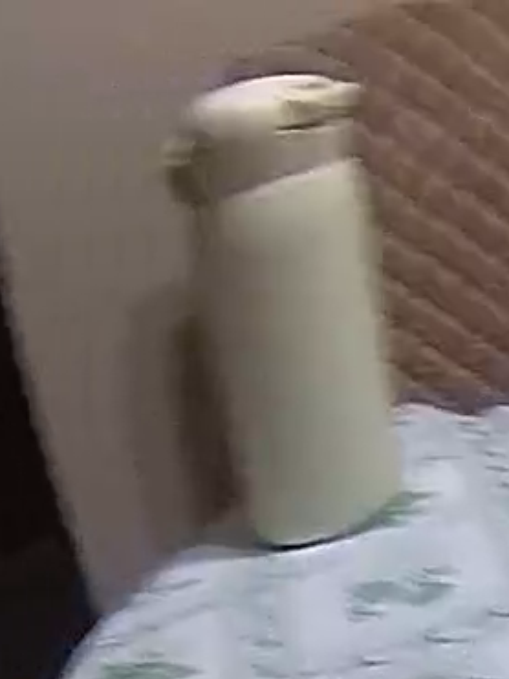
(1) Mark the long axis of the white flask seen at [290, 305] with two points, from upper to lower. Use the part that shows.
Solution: [271, 74] and [324, 538]
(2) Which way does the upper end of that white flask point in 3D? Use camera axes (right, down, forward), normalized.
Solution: (-0.21, -0.96, -0.20)
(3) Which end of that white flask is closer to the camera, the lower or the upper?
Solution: upper
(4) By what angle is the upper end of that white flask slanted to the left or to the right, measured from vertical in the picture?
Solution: left by 7 degrees
